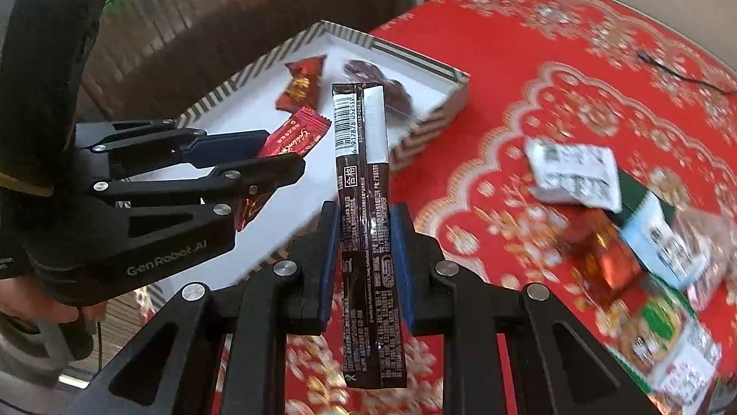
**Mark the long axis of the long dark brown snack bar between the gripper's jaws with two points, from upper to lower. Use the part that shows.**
357,82 and 374,389

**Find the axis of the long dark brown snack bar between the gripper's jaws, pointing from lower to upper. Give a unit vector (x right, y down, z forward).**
[-0.06, -0.96, 0.28]

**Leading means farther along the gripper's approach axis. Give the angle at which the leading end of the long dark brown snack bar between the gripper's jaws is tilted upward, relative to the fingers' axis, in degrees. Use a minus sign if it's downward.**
46

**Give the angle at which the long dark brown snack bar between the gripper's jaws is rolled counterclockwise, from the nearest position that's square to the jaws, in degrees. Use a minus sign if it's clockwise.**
4

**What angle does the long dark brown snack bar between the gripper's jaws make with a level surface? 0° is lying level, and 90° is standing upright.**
13 degrees.

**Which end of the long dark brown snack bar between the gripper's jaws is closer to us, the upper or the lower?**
Lower.

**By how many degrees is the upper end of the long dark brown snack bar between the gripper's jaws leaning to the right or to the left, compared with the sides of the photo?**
3 degrees left.

